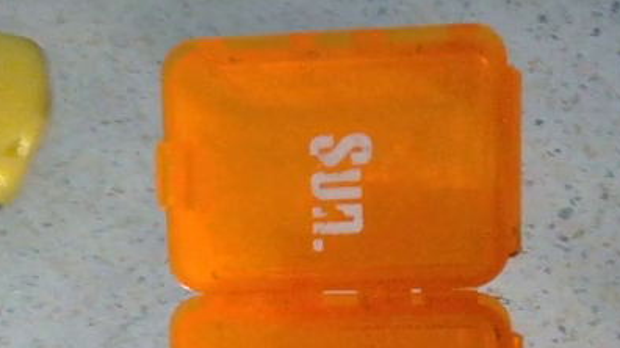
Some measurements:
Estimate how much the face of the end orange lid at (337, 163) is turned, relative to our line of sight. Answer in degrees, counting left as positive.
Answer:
2
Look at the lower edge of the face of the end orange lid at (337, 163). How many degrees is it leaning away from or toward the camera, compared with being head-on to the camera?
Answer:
10 degrees toward
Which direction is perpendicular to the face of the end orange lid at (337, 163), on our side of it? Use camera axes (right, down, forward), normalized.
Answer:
[-0.08, -0.15, -0.99]
